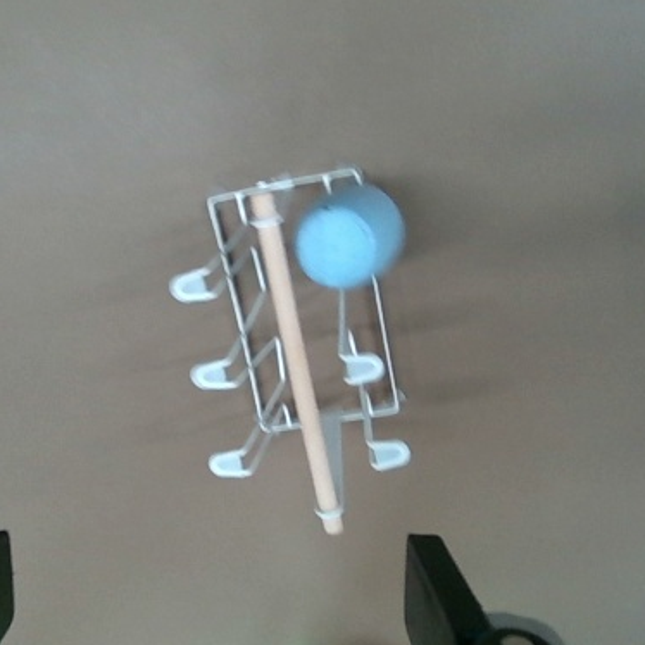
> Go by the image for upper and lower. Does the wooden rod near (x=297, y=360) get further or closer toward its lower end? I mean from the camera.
further
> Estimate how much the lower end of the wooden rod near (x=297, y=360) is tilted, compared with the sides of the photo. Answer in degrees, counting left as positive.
-12
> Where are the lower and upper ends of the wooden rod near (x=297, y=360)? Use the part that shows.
(x=334, y=534) and (x=261, y=192)
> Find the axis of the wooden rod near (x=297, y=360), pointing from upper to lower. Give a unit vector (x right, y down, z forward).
(0.19, 0.93, 0.31)
